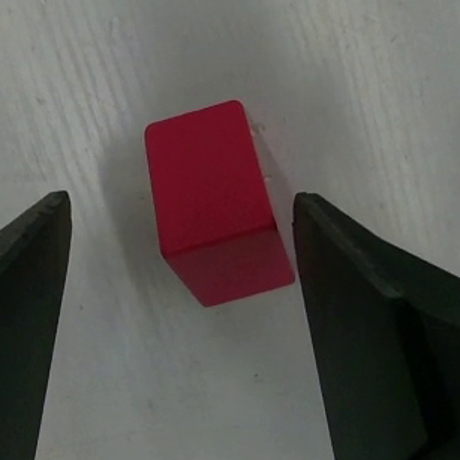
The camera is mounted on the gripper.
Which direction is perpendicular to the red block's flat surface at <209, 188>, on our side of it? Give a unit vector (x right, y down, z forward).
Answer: (-0.17, -0.24, -0.96)
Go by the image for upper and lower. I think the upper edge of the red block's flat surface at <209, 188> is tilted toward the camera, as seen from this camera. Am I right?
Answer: No
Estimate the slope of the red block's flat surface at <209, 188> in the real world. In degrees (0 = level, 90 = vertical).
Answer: 33 deg
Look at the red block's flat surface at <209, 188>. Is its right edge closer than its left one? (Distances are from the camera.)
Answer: Yes
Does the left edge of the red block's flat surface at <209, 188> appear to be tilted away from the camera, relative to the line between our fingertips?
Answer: Yes
